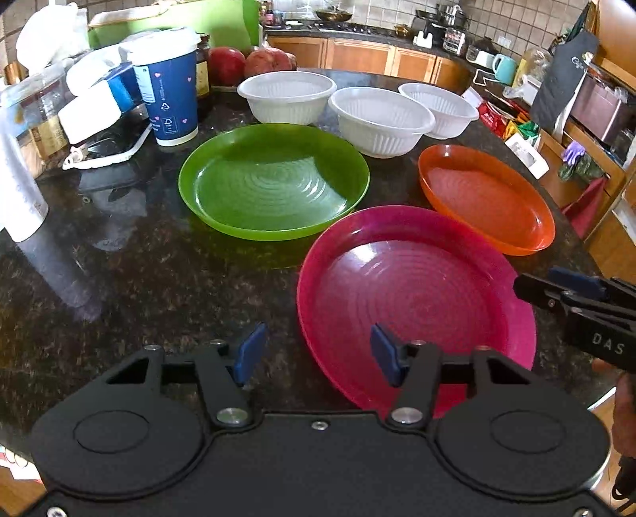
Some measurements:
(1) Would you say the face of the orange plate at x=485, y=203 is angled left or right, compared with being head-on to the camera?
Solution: Right
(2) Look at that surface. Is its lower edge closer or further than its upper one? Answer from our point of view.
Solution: Closer
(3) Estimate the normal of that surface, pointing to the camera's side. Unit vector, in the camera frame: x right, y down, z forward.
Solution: [0.07, -0.61, -0.79]
